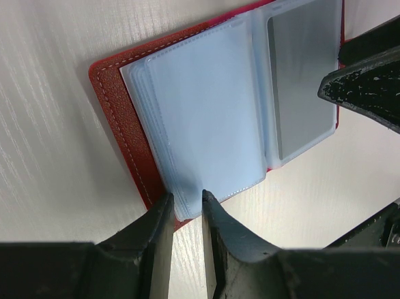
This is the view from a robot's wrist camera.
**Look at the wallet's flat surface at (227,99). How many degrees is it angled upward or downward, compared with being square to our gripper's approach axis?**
25 degrees up

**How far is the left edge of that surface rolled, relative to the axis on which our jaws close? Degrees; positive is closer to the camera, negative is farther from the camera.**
28

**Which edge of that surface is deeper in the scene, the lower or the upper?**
lower

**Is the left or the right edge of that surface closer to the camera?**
left

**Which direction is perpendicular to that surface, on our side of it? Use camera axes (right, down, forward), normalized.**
x=0.50, y=0.33, z=-0.80

